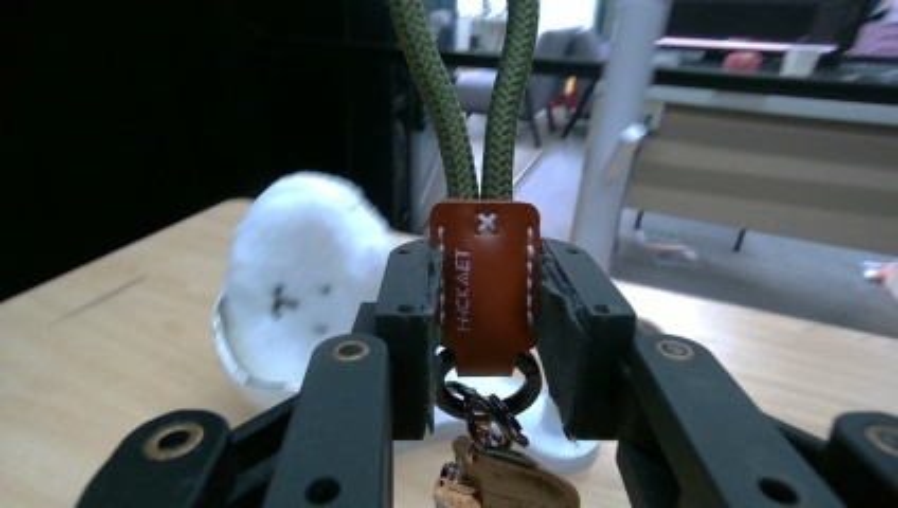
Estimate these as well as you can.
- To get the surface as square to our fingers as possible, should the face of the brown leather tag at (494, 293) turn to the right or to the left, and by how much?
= Turn it right by 1 degree.
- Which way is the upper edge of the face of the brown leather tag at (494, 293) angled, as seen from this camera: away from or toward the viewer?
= Toward.
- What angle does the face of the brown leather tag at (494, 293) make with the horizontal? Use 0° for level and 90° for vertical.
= 65 degrees.
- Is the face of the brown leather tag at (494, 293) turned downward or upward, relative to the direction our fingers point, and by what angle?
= Up by 13 degrees.
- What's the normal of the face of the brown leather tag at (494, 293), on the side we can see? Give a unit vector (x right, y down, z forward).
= x=-0.01, y=0.08, z=-1.00
